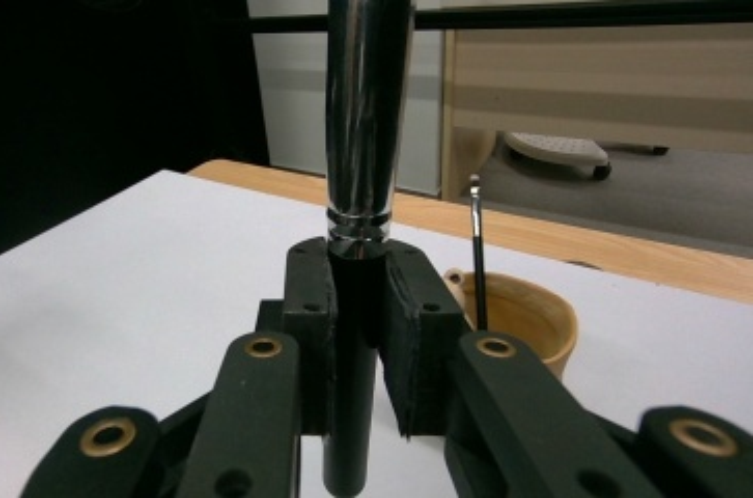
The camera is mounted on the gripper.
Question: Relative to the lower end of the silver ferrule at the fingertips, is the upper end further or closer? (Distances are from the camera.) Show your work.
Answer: Ends: upper (369, 0); lower (357, 258)
Axis, lower to upper (right, down, forward): x=0.06, y=-0.85, z=-0.52
Result: Closer.

